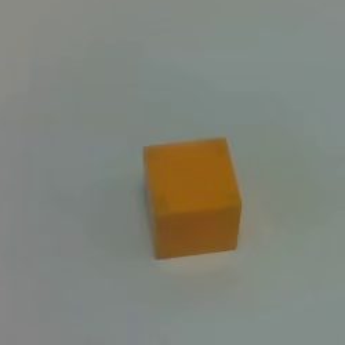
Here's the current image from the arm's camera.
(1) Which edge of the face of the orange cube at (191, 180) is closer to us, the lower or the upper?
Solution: The lower edge
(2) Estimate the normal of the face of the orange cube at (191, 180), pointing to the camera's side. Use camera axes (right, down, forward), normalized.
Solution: [-0.01, -0.59, -0.81]
